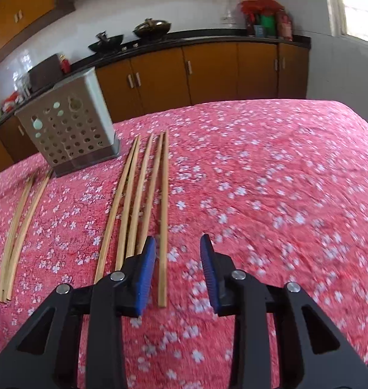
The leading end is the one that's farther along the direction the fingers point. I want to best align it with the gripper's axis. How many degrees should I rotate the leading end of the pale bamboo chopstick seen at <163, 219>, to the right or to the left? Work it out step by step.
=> Ends: upper <167, 131>; lower <163, 307>
Axis, lower to upper (right, down, forward): [-0.05, -0.74, 0.67]
Fingers: [-0.03, -0.26, 0.97]
Result: turn it right by 2°
